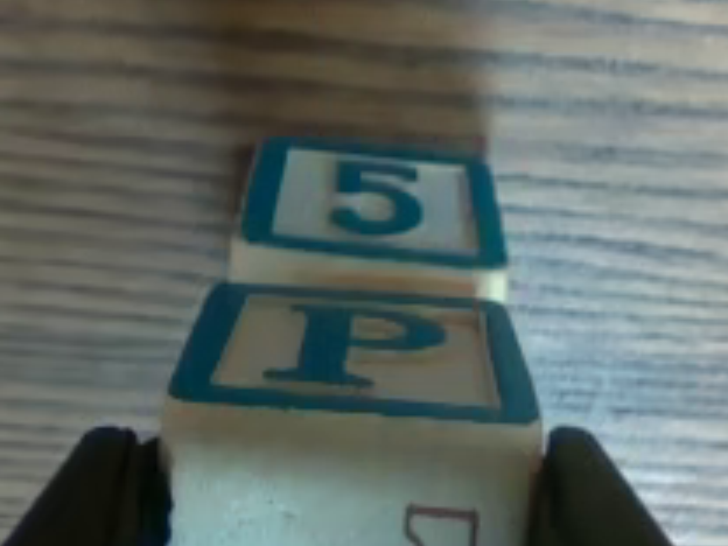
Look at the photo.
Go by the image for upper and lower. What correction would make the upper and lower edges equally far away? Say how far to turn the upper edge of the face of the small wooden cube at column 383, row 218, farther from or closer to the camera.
Turn it 63° closer to the camera.
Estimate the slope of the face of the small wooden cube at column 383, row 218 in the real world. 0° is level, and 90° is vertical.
90°.
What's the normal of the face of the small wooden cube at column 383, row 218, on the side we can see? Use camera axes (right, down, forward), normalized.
x=0.12, y=-0.86, z=-0.49
